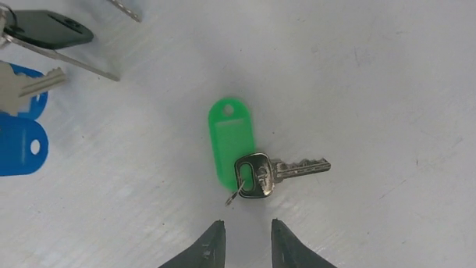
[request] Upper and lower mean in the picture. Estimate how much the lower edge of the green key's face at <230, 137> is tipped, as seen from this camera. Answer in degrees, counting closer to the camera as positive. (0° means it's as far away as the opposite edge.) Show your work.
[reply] Normal (right, down, forward): [0.06, 0.00, -1.00]
Result: -1
